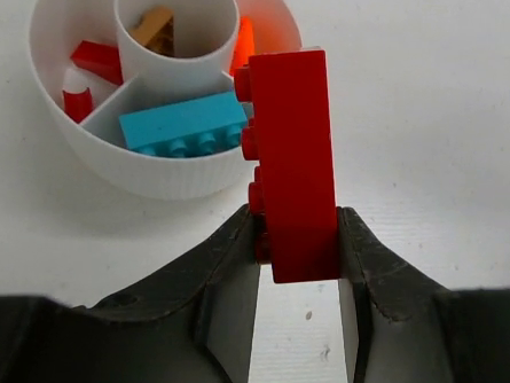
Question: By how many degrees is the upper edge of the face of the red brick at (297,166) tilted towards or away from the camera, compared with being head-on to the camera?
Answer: 16° towards

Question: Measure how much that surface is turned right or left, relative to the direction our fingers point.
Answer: 3° right

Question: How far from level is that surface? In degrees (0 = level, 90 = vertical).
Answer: 40°

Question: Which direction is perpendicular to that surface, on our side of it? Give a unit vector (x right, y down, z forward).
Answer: [-0.09, 0.32, -0.94]

